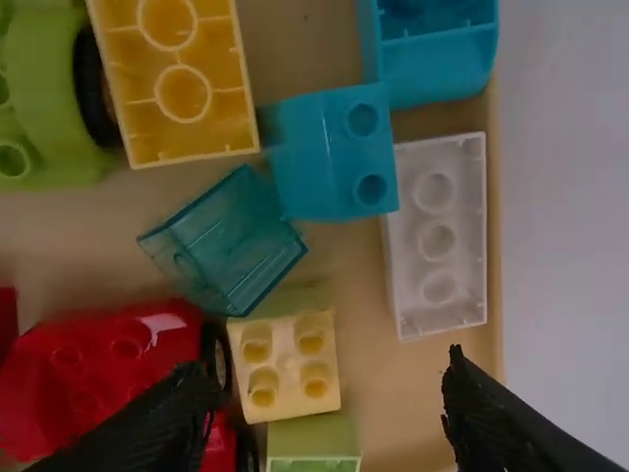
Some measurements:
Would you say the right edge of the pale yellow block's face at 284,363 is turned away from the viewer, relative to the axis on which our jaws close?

yes

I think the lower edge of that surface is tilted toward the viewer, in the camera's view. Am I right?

no

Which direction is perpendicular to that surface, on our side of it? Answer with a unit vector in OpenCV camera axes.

[0.14, 0.26, -0.96]

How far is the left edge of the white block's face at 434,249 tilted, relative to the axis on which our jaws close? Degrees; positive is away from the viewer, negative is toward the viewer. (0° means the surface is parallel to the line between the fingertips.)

-7

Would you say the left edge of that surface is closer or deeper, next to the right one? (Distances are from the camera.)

closer

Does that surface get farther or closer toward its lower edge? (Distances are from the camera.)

farther

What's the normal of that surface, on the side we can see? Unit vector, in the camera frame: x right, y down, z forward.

[0.10, 0.30, -0.95]

